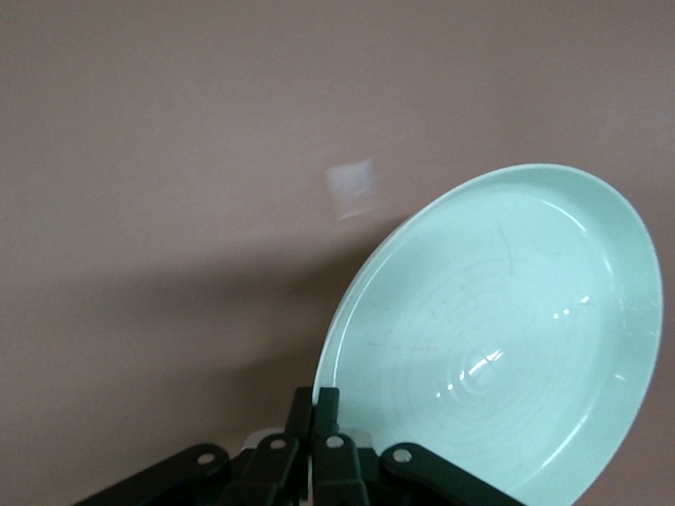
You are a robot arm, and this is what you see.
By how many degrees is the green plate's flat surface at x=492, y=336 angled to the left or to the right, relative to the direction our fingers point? 17° right
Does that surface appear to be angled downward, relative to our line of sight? yes
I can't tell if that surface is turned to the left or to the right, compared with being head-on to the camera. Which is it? right
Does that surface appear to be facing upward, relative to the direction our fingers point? no
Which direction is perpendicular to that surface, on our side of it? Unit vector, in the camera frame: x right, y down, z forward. (0.29, 0.21, -0.93)
